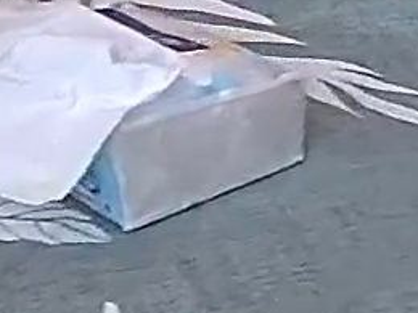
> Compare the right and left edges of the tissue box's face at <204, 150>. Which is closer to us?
Left
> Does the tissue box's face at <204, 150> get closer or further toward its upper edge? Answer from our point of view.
Closer
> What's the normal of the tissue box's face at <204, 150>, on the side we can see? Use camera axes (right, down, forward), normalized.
[0.64, 0.32, -0.70]
